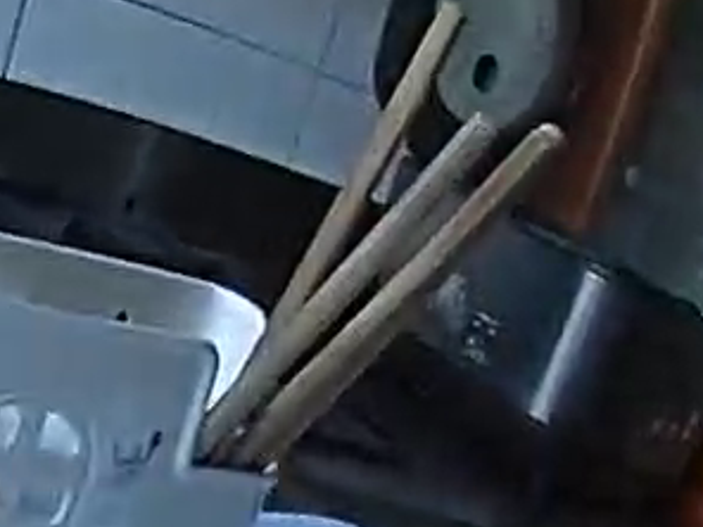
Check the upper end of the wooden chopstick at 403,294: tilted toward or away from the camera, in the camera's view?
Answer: toward
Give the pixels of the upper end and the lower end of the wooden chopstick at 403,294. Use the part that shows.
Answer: 556,123 and 243,464
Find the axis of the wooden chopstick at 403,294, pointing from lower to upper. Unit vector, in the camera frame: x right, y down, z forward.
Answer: [0.63, -0.69, -0.37]
